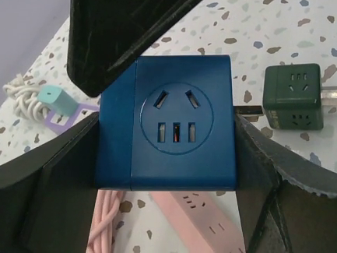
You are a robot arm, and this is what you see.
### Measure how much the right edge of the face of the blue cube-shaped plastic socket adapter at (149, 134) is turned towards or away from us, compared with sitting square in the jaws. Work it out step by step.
Normal (right, down, forward): x=-0.11, y=-0.17, z=-0.98
Line between the fingertips: x=1.00, y=0.01, z=-0.03
Result: 4 degrees towards

